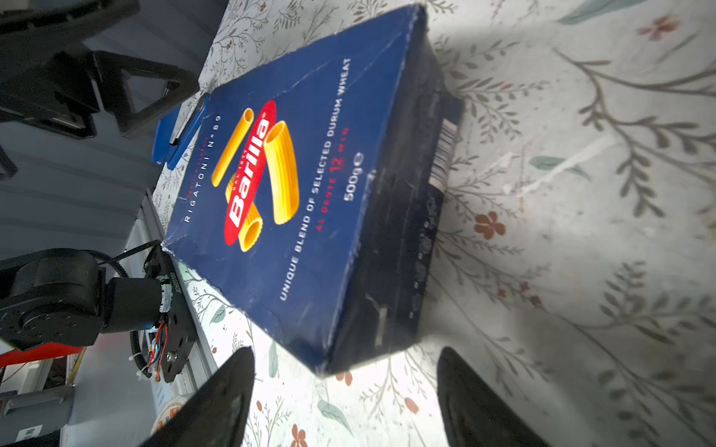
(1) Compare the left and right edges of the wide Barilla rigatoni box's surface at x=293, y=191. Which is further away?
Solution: left
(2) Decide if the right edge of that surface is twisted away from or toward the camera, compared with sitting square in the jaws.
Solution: toward
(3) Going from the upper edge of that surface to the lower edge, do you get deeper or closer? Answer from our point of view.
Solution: closer
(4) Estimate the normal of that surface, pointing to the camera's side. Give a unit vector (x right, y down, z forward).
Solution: [-0.57, -0.23, -0.79]
